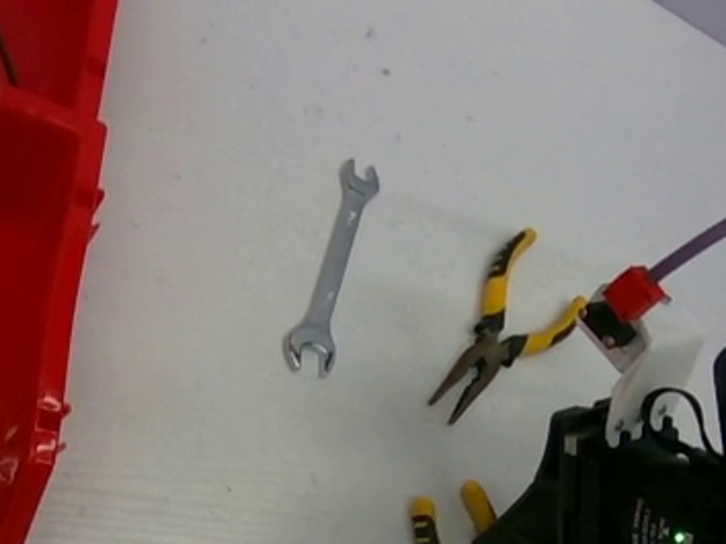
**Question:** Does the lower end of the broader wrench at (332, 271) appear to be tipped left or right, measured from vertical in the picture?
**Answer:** Left

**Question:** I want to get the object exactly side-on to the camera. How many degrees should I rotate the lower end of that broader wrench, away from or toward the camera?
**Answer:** Turn it 37 degrees away from the camera

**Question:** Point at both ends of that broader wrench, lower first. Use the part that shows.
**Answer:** (302, 373) and (364, 163)

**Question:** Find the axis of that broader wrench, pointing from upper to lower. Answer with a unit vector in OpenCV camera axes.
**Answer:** (-0.22, 0.77, -0.60)

